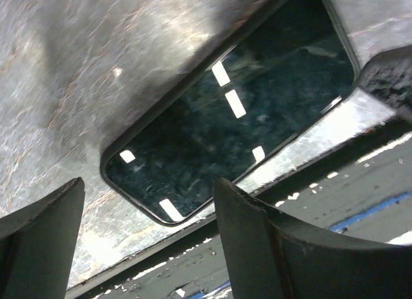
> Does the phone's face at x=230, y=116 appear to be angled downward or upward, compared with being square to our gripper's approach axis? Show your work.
Normal (right, down, forward): (0.30, 0.46, -0.83)
Fingers: (-0.13, -0.77, 0.63)
Result: up
